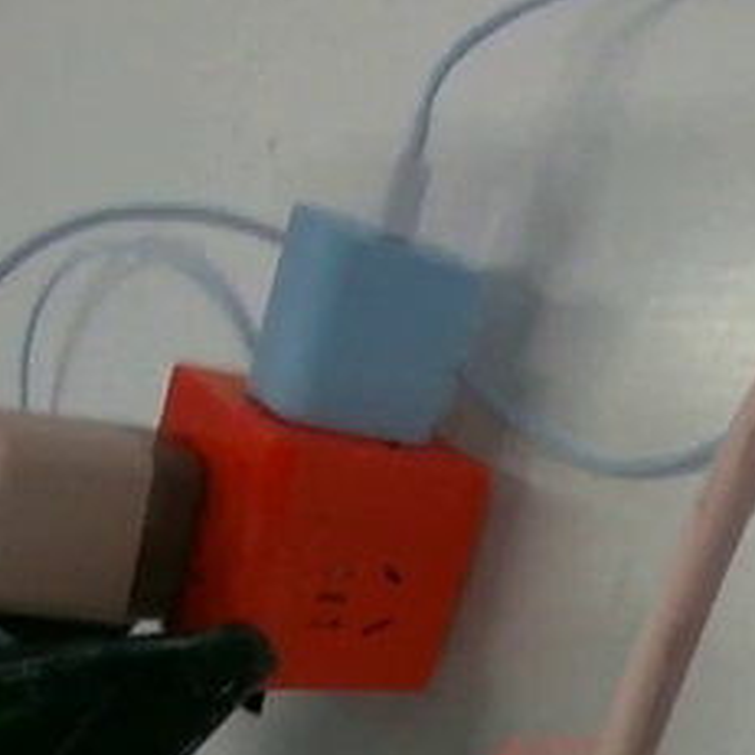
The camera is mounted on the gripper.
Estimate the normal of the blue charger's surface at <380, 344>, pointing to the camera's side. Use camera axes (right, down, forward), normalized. x=0.41, y=0.23, z=-0.88
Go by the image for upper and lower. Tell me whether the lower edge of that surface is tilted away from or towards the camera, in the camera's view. Away from the camera.
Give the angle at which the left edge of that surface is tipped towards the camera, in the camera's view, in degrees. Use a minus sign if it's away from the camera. 25
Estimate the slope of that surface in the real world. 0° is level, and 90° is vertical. 75 degrees.
